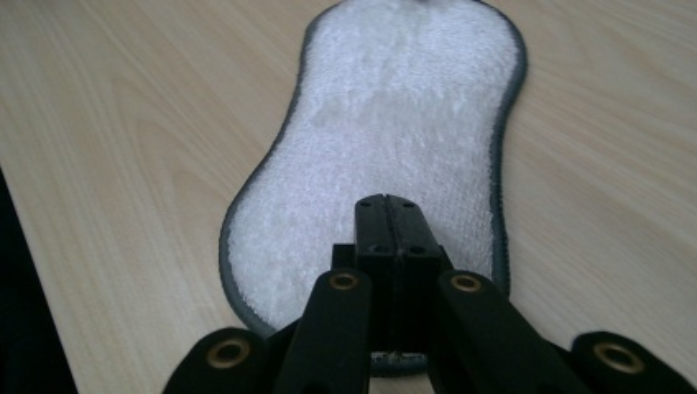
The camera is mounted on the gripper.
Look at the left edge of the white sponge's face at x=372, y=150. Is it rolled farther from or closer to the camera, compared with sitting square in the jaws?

Farther.

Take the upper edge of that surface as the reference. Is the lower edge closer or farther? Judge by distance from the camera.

Closer.

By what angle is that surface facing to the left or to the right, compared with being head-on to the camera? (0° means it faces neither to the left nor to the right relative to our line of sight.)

5° left.

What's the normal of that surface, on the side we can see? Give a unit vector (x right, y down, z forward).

(-0.14, -0.40, -0.91)

